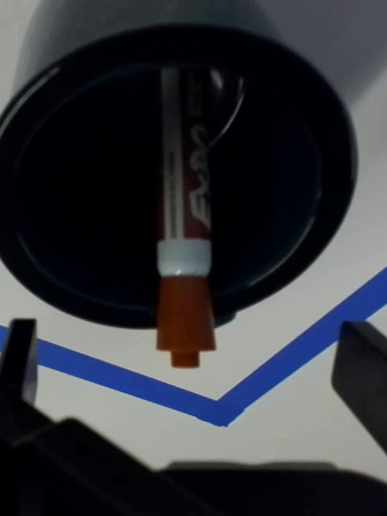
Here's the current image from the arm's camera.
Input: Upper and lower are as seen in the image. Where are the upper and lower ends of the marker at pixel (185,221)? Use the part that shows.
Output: (187,67) and (183,367)
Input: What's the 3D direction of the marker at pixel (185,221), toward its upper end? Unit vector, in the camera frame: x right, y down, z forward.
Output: x=0.01, y=-0.99, z=0.12
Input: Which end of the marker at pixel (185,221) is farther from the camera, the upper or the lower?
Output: upper
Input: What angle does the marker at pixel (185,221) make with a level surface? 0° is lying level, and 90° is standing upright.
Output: 49 degrees
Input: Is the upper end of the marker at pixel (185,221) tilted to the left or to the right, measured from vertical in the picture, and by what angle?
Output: 1 degree right
